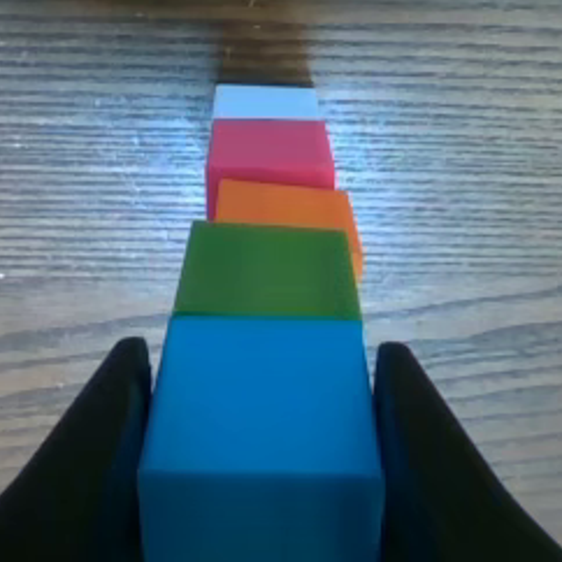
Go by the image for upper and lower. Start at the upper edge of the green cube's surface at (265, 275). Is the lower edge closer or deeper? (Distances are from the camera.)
Closer.
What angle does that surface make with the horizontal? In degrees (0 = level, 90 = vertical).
84°.
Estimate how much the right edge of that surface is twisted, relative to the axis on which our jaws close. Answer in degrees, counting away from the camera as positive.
-1
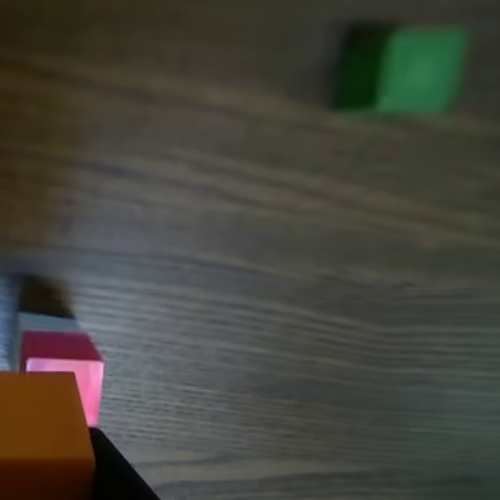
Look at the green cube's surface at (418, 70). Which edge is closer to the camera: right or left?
The left edge.
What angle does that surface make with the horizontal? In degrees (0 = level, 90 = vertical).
1°.
